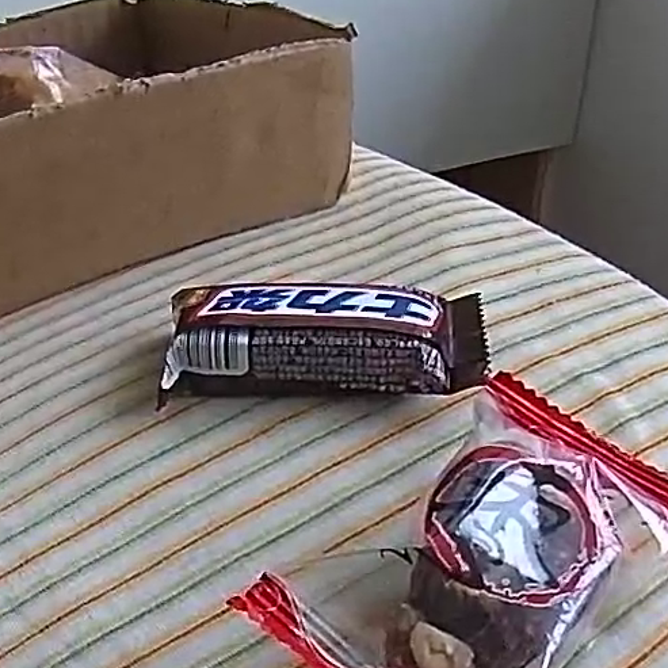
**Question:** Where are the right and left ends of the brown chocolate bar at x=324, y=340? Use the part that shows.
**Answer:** x=490, y=346 and x=157, y=345

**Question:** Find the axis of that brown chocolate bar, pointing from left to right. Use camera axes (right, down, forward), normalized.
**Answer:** [1.00, 0.00, 0.05]

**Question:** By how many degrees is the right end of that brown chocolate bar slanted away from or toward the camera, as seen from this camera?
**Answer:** Away by 3 deg

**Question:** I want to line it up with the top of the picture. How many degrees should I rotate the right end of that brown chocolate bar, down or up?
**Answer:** 0 deg

